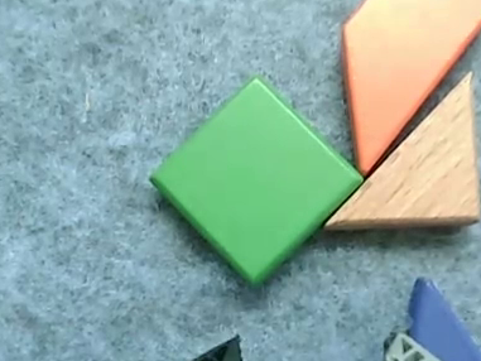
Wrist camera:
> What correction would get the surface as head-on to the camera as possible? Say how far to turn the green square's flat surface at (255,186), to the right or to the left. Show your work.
Normal (right, down, forward): (-0.09, -0.26, -0.96)
Result: turn it to the right by 4 deg
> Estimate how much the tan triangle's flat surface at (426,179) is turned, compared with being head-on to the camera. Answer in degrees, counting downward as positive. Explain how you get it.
Normal (right, down, forward): (-0.07, -0.26, -0.96)
Result: -15
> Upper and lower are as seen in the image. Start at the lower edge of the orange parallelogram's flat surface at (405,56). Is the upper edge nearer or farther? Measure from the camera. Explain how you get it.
Normal (right, down, forward): (-0.11, -0.22, -0.97)
Result: farther
